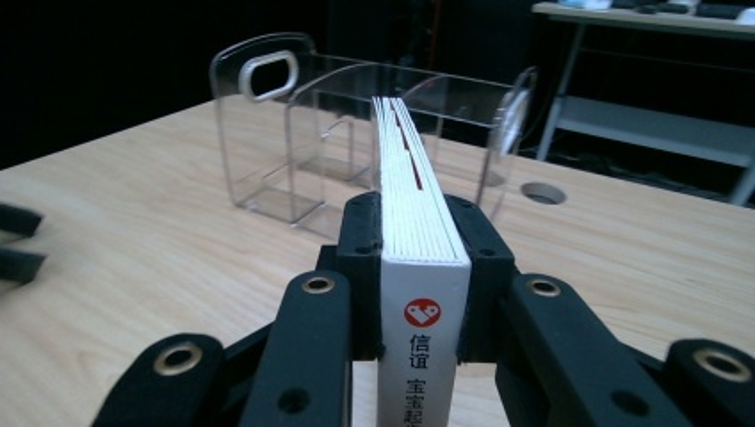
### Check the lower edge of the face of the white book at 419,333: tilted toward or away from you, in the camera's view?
Away from me

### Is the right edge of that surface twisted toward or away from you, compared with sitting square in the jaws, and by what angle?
0°

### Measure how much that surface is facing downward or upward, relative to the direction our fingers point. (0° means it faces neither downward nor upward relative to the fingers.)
Downward by 6°

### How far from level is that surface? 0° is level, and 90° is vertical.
81°

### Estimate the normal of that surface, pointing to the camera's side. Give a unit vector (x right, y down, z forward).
[0.00, 0.41, -0.91]

